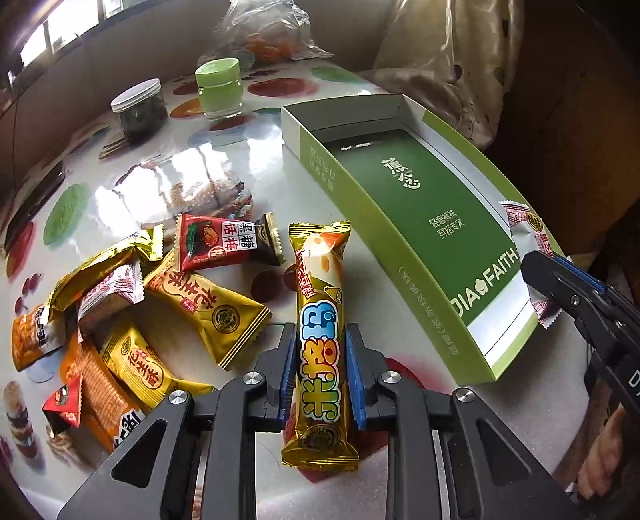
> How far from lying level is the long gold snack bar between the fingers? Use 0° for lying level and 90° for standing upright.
0 deg
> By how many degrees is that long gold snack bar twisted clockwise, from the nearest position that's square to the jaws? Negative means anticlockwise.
-1
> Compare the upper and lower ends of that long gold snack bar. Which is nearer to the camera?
Lower
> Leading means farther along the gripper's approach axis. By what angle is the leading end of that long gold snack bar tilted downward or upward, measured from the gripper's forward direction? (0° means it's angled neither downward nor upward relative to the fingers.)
48 deg up
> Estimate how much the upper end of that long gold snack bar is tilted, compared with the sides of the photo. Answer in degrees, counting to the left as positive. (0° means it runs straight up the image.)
1
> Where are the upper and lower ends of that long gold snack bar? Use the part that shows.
column 319, row 220 and column 321, row 474
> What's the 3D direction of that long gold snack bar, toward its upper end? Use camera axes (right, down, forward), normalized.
x=-0.01, y=-0.87, z=0.49
